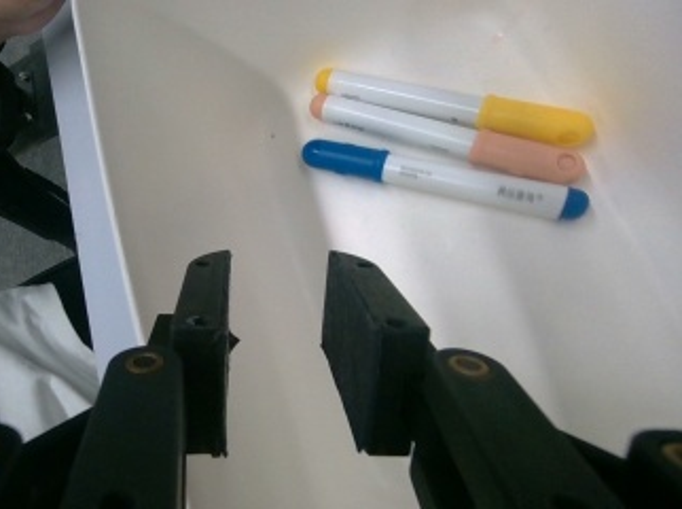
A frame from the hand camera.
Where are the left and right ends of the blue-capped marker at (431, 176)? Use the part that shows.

(303, 148) and (586, 210)

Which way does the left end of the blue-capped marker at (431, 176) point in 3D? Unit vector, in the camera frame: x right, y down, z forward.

[-0.93, -0.30, 0.21]

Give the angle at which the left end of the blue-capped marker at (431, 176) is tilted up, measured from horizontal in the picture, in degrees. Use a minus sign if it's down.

12

